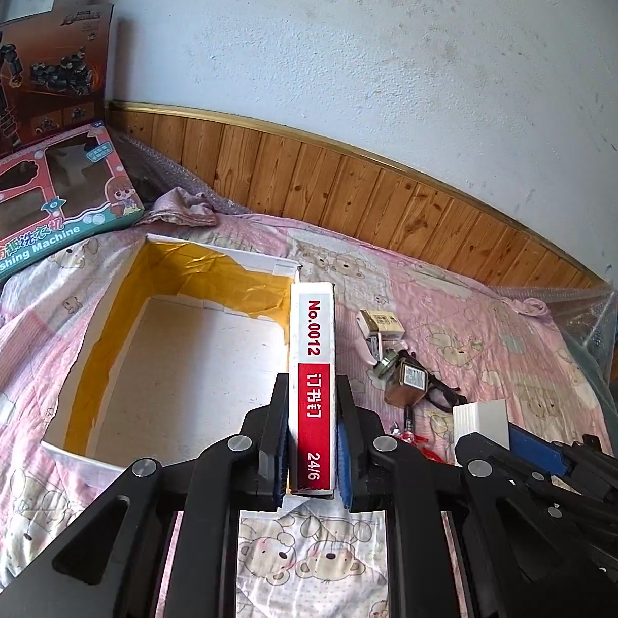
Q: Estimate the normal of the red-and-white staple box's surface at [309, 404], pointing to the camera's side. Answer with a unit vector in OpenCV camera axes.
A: (-0.08, -0.28, -0.96)
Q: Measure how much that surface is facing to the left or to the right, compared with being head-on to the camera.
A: 5° left.
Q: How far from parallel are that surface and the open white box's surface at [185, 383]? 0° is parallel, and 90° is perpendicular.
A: 37°.
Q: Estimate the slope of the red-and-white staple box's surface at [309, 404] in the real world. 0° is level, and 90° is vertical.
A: 37°.
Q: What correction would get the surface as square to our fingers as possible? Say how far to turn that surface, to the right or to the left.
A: Turn it 6° right.
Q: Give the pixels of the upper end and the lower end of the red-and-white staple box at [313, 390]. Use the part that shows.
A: [312, 281] and [313, 497]
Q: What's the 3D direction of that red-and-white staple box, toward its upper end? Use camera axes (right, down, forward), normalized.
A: (0.00, -0.96, 0.28)
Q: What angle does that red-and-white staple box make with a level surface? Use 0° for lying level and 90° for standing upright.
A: 30°.
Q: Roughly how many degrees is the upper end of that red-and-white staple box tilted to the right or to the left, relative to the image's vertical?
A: 0°.
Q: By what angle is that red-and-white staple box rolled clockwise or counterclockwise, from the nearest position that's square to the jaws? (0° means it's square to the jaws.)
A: 0°.
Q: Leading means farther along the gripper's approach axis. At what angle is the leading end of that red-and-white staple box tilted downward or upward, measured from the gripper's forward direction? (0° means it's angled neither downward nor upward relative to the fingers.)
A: 57° up.
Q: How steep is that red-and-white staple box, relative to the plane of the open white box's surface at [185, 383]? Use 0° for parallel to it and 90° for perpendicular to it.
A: 29°.
